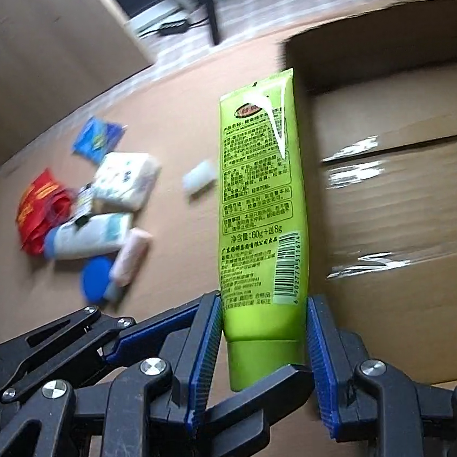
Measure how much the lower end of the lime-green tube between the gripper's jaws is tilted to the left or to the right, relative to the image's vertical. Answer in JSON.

{"direction": "right", "degrees": 1}

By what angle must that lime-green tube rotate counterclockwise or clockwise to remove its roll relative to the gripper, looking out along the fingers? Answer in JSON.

{"turn": "CW", "degrees": 2}

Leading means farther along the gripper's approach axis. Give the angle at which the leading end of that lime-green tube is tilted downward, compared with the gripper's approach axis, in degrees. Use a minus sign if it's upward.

-54

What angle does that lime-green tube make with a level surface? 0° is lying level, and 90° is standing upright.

2°

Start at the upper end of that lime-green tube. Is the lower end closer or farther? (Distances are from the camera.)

Closer

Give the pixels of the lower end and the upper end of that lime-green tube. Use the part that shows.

266,391 and 258,68

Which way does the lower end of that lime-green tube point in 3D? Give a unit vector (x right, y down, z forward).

x=-0.01, y=0.94, z=-0.33

